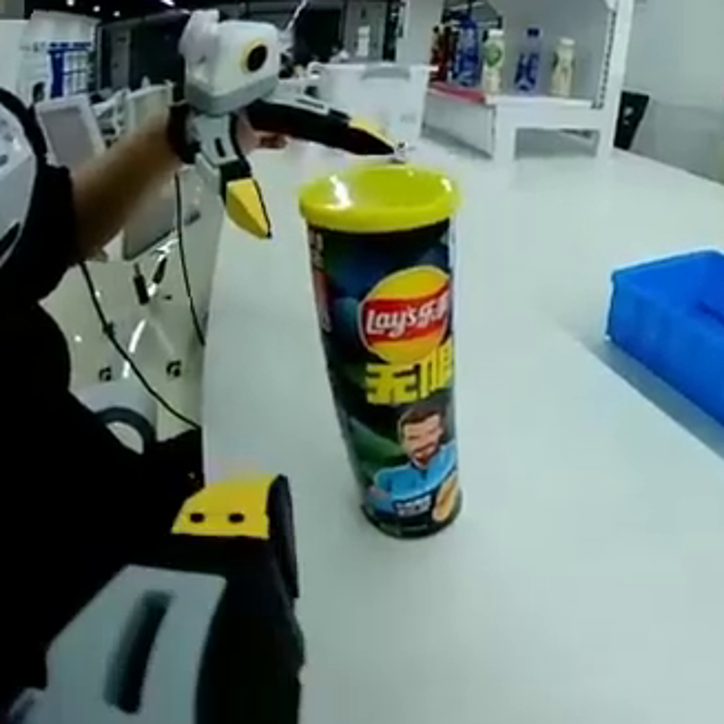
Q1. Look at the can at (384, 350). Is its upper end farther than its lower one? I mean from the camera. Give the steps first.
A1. Ends: upper (372, 161); lower (418, 537)
Axis, lower to upper (right, down, forward): (-0.12, -0.82, -0.56)
Result: No.

